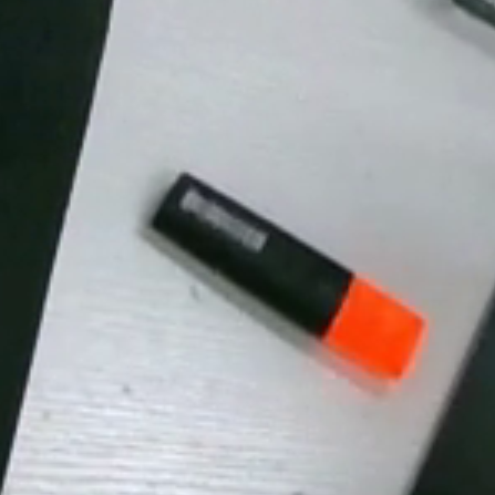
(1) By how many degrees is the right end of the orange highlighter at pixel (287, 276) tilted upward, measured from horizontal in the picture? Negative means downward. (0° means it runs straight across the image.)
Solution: -32
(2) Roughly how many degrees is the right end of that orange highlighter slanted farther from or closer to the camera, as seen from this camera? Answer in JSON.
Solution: {"direction": "farther", "degrees": 8}
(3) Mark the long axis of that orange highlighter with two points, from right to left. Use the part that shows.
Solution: (414, 355) and (162, 198)
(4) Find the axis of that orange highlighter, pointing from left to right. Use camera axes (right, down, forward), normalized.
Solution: (0.85, 0.52, 0.10)
